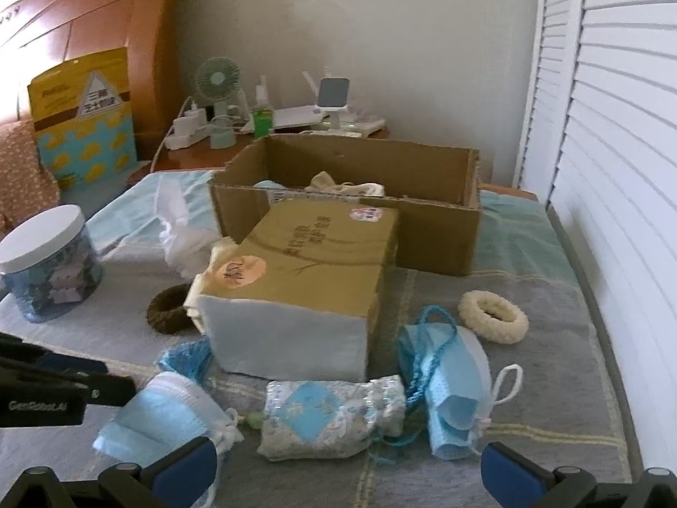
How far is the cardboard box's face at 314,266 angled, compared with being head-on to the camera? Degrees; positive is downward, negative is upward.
-56

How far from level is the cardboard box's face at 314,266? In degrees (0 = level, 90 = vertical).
2 deg

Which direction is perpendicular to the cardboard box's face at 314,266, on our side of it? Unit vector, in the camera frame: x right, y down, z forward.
[-0.01, -0.84, -0.53]

